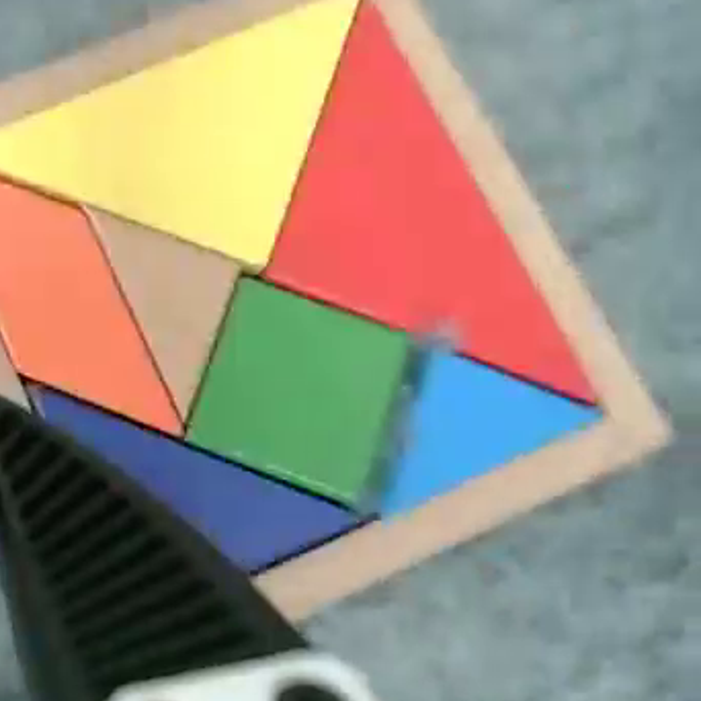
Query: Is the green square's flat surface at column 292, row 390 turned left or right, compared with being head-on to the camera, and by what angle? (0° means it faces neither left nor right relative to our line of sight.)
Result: right by 14 degrees
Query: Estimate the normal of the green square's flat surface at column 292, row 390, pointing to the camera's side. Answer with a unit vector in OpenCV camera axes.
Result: (0.29, -0.18, -0.94)
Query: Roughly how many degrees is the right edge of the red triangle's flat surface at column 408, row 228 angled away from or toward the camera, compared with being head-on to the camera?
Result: away by 22 degrees
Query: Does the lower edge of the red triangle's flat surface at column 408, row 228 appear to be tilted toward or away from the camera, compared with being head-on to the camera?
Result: toward
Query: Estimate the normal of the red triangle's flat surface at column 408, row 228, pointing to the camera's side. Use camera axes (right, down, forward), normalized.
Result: (0.31, -0.20, -0.93)
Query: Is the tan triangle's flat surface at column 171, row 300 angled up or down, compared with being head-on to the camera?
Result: up
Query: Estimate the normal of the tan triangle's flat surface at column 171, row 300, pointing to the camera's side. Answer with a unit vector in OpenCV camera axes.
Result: (0.29, -0.18, -0.94)
